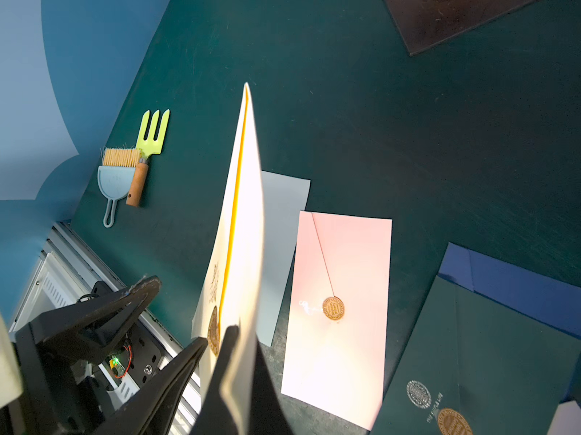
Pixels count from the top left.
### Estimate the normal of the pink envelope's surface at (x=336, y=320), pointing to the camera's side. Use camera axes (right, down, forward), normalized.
[-0.21, -0.14, -0.97]

